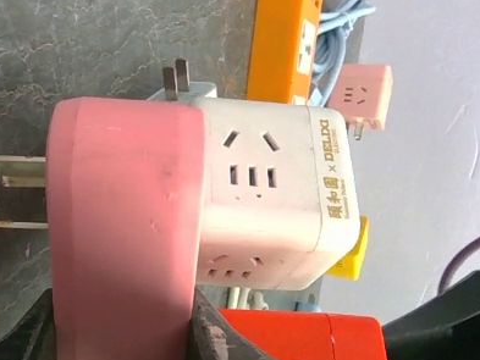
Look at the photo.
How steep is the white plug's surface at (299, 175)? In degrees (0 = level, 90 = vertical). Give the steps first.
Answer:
Normal (right, down, forward): x=0.26, y=-0.52, z=-0.81
Up: x=0.94, y=0.14, z=-0.33
Result: 64 degrees
